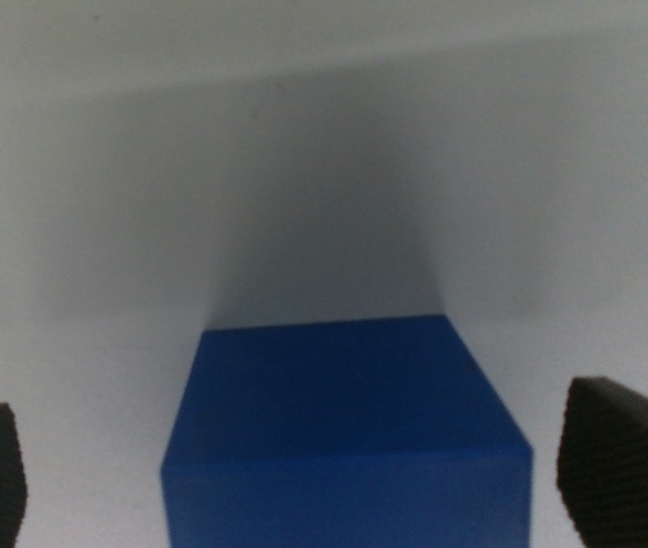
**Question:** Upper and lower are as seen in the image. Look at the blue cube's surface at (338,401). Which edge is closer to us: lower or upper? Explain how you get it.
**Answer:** Normal (right, down, forward): (-0.03, -0.94, -0.34)
Result: Lower

